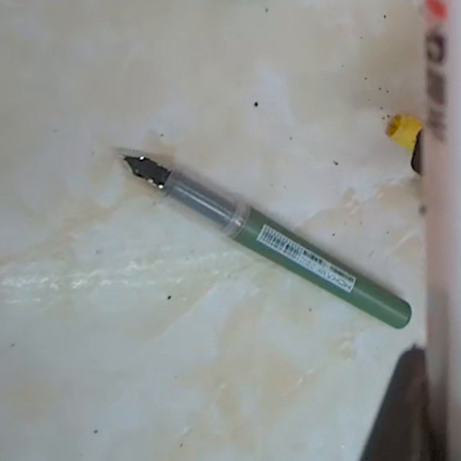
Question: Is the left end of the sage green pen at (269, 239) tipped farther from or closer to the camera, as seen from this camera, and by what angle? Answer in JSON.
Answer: {"direction": "closer", "degrees": 20}

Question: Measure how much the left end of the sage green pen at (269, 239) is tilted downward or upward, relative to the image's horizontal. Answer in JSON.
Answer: {"direction": "up", "degrees": 30}

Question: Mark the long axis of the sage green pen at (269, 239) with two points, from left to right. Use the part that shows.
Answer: (124, 156) and (410, 319)

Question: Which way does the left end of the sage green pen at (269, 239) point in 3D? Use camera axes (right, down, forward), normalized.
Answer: (-0.84, -0.47, -0.28)

